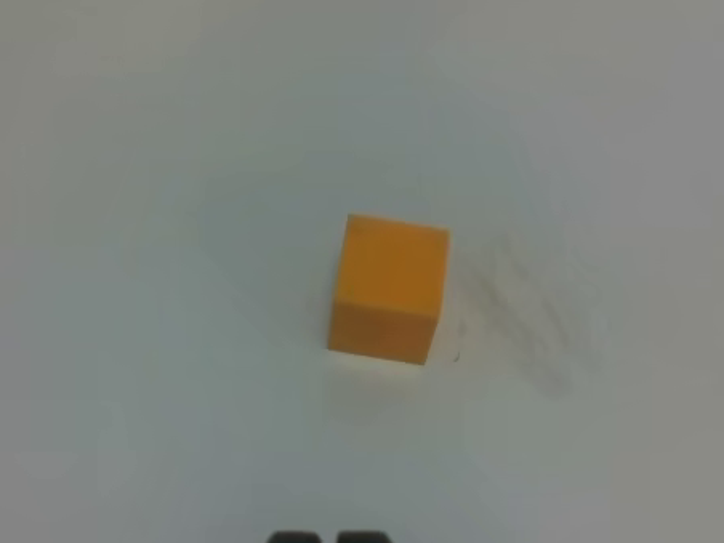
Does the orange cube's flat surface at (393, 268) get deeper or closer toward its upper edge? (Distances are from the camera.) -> deeper
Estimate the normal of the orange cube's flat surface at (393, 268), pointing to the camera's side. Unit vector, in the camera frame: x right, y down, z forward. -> [0.05, -0.50, -0.86]
